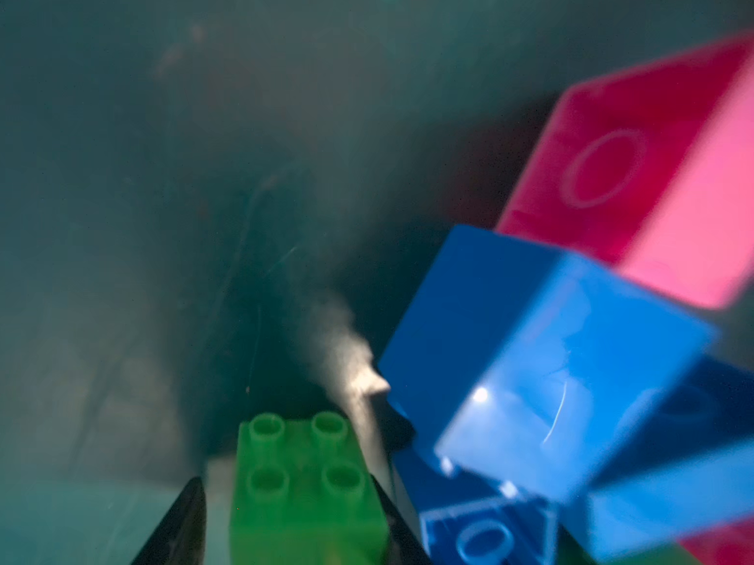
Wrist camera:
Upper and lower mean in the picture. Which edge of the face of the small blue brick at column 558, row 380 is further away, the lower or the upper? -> Lower
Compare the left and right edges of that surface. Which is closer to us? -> Left
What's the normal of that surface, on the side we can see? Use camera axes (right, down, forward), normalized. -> (0.26, 0.30, -0.92)
